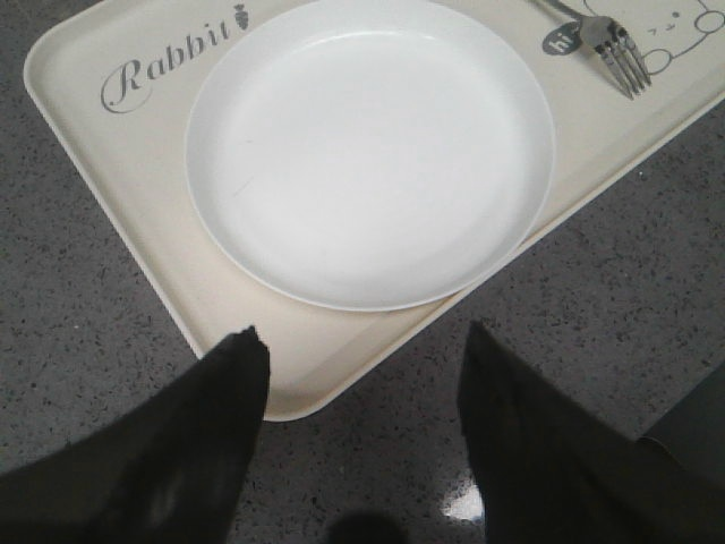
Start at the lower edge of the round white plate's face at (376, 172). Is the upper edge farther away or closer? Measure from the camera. Farther away.
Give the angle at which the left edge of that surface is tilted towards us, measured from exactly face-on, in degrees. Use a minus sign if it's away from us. -1
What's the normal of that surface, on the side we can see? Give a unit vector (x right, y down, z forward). x=-0.04, y=-0.34, z=-0.94
